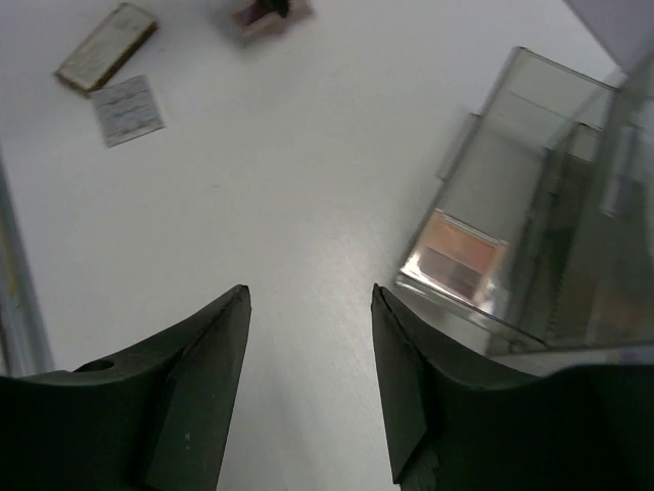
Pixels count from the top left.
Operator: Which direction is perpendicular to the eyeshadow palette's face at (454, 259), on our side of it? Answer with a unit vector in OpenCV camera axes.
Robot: (0.00, -0.29, -0.96)
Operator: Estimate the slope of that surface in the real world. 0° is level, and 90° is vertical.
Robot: 1°
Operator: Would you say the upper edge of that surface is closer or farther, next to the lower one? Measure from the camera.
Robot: farther
